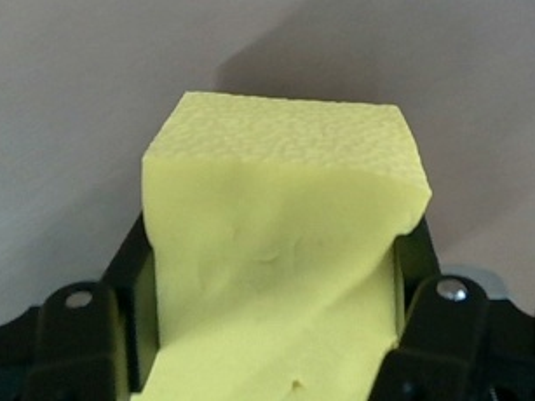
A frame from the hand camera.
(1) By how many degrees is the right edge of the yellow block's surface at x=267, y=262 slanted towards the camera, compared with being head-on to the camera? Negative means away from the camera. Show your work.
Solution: Normal (right, down, forward): x=-0.05, y=0.27, z=-0.96
Result: 3
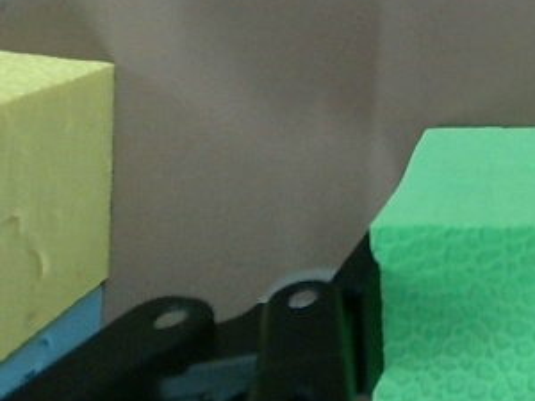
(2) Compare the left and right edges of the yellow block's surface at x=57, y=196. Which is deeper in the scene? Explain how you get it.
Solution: Normal (right, down, forward): x=0.90, y=0.19, z=-0.39
Result: Right
